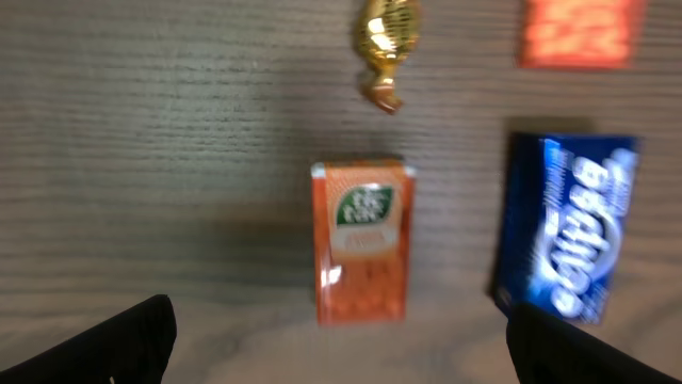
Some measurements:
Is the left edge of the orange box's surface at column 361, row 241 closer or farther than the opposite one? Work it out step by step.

Normal (right, down, forward): (0.16, 0.25, -0.96)
Result: closer

